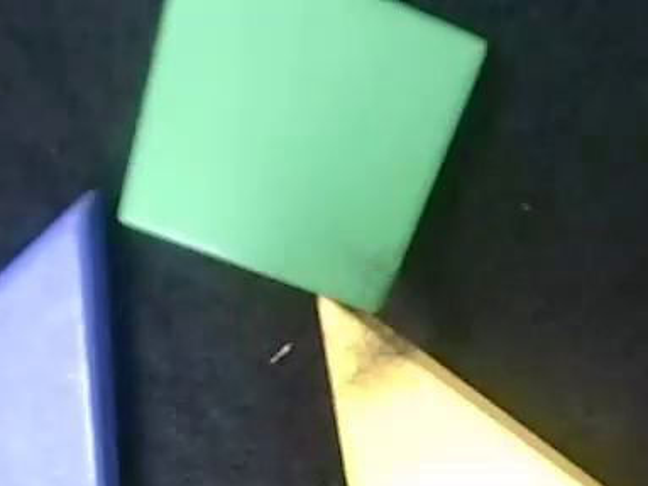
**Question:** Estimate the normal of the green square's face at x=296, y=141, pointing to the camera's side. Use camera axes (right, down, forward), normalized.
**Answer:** x=0.00, y=0.30, z=-0.95

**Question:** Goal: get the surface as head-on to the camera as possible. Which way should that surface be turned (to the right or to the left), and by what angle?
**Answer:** Turn it 2° right

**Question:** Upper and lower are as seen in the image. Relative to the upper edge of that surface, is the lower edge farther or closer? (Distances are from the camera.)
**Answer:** Farther

